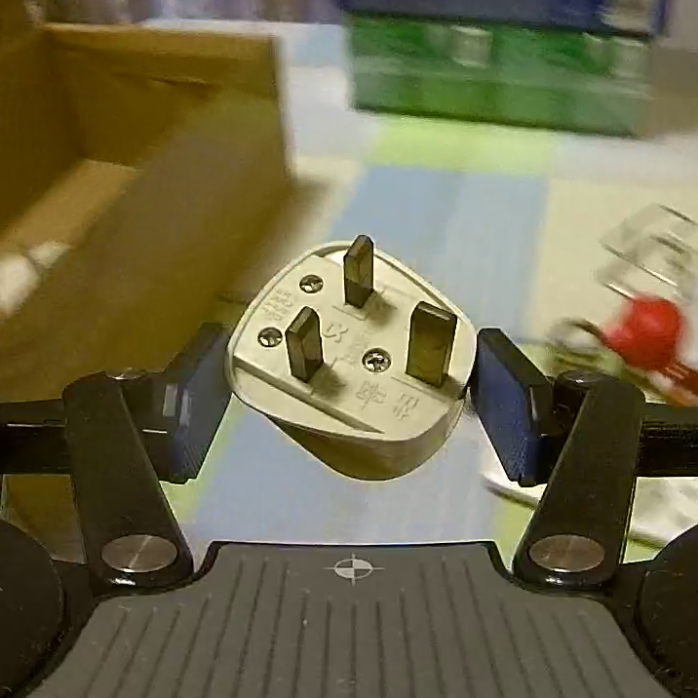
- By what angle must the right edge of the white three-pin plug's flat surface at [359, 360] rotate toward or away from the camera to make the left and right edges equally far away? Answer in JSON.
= {"turn": "away", "degrees": 4}
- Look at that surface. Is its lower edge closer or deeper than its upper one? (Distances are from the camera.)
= Closer
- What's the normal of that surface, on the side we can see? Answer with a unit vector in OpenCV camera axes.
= x=-0.06, y=-0.51, z=-0.86
